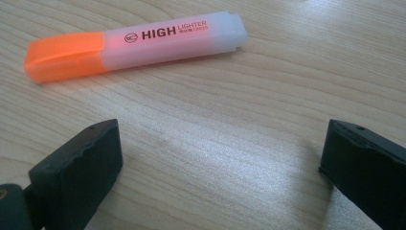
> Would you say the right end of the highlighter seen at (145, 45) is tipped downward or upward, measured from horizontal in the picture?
Up
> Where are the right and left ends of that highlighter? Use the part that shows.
(246, 28) and (23, 65)
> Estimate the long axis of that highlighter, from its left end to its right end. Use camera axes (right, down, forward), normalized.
[0.98, -0.19, 0.08]
